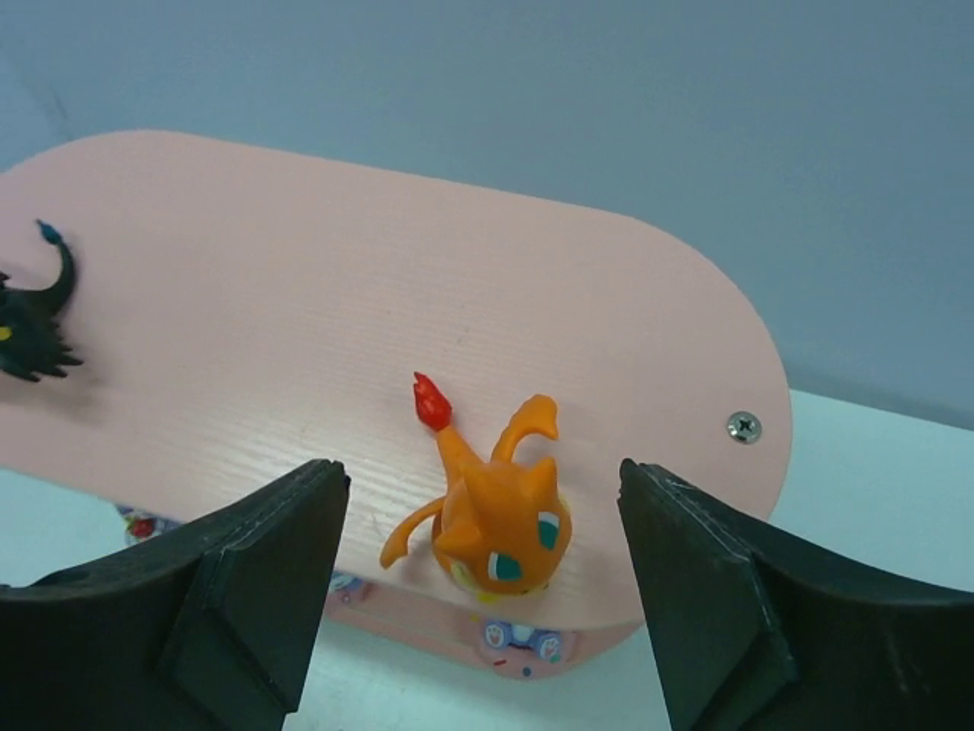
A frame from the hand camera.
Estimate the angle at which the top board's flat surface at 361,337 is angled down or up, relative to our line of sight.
29 degrees up
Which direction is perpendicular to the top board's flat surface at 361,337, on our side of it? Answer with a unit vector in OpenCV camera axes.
[-0.04, -0.43, -0.90]
